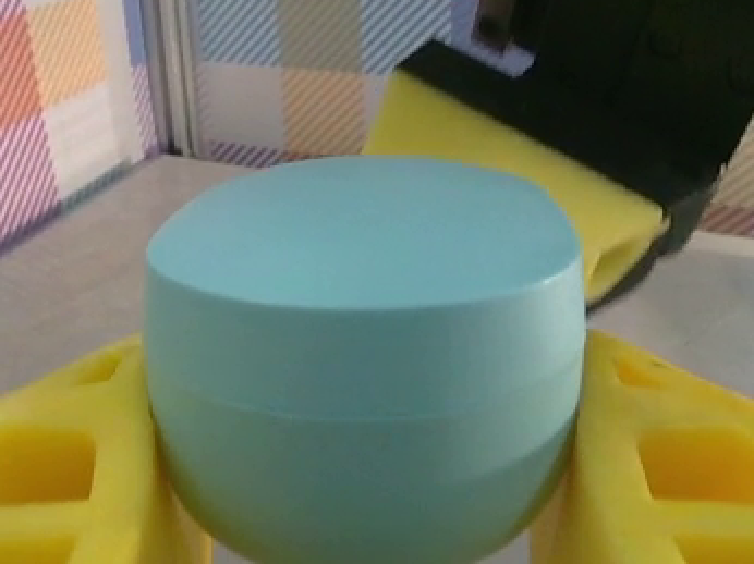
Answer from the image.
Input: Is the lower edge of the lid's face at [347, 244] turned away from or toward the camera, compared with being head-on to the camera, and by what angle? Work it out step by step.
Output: Normal (right, down, forward): (-0.01, -0.91, -0.41)
Result: 68 degrees toward
